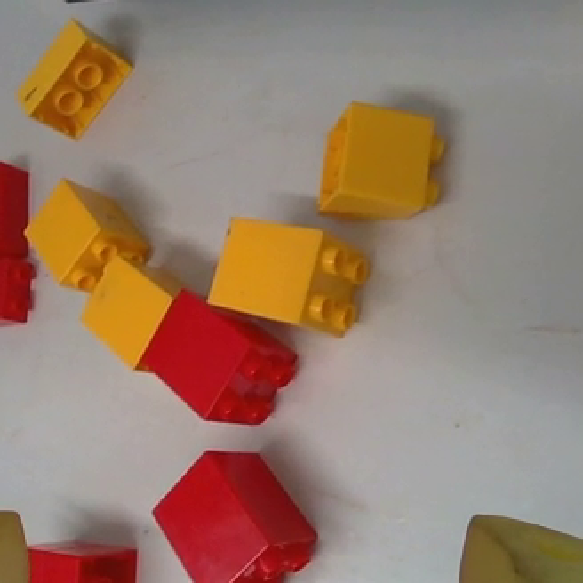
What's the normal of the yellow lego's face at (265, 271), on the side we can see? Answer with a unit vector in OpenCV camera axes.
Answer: [-0.51, -0.20, -0.84]
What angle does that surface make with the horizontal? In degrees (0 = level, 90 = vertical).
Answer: 0 deg
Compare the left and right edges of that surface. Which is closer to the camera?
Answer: The right edge
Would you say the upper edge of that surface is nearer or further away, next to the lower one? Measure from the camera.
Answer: Further away
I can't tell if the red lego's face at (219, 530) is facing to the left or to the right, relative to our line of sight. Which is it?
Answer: To the left
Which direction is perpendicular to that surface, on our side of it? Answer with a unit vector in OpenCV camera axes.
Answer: [-0.52, -0.20, -0.83]
